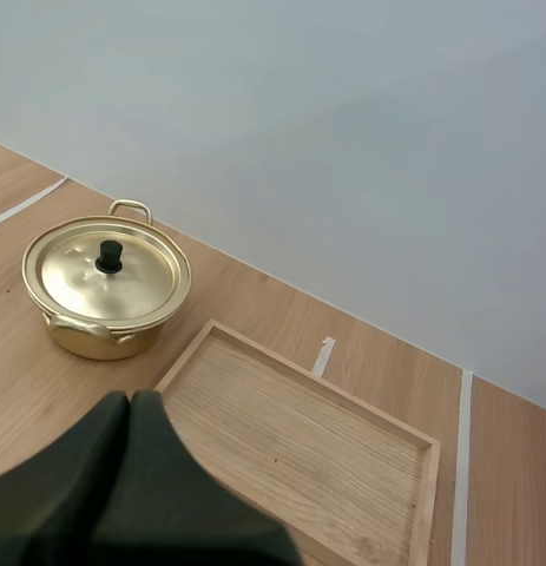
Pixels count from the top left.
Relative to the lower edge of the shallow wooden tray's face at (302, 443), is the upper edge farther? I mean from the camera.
yes
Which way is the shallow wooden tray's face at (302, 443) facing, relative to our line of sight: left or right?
right
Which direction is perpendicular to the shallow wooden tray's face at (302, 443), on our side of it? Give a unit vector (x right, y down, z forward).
x=0.30, y=-0.73, z=-0.62
